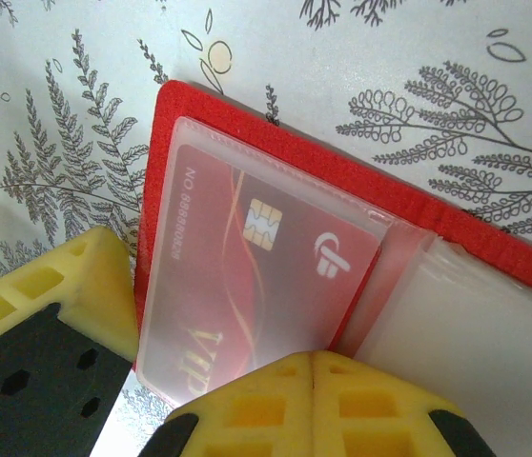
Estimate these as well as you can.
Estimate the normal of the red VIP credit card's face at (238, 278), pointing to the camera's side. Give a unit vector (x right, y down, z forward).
x=-0.54, y=0.27, z=-0.79
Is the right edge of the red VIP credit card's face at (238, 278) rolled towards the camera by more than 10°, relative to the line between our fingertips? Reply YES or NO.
YES
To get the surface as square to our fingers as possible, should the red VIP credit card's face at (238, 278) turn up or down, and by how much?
Turn it down by 8°
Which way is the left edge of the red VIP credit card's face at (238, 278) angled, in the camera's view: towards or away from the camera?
Away
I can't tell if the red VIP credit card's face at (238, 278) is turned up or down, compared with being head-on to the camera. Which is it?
Down
